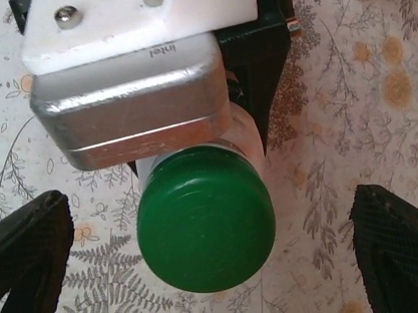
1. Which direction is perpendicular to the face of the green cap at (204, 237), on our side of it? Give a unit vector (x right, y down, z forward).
[0.05, 0.47, -0.88]
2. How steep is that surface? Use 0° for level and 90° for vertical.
27°
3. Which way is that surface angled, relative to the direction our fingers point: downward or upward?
Upward
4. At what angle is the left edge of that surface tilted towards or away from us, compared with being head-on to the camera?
Towards us by 3°
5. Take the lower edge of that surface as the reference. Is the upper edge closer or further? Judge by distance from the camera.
Closer
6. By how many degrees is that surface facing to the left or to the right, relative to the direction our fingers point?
To the right by 3°
